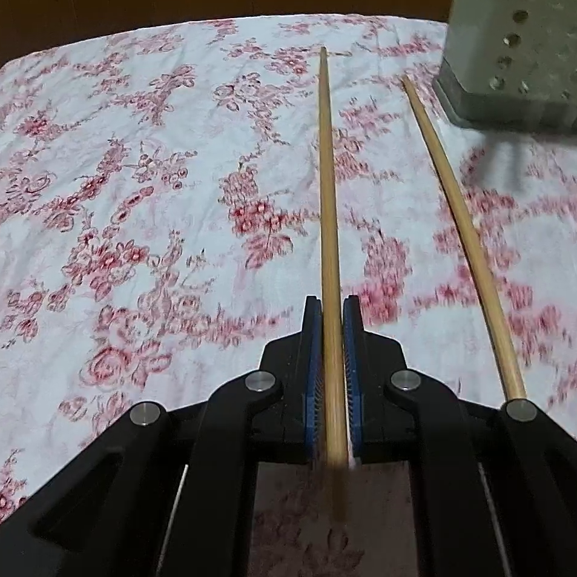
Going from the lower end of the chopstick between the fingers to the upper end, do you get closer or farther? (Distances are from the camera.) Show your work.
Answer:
Ends: upper (323, 46); lower (340, 521)
Axis, lower to upper (right, down, forward): (0.03, -0.88, 0.47)
Result: farther
